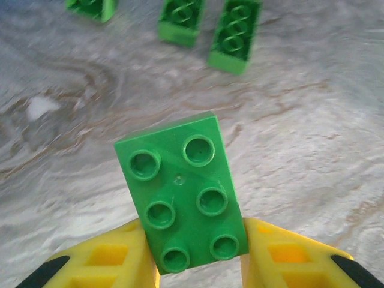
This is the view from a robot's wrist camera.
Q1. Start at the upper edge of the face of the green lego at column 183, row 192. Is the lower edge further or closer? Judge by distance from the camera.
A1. Further

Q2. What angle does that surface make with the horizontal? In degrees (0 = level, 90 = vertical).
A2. 22 deg

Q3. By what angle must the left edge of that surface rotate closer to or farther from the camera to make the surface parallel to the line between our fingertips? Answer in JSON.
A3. {"turn": "farther", "degrees": 3}

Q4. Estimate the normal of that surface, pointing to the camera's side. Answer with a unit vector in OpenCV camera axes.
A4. x=0.02, y=0.12, z=-0.99

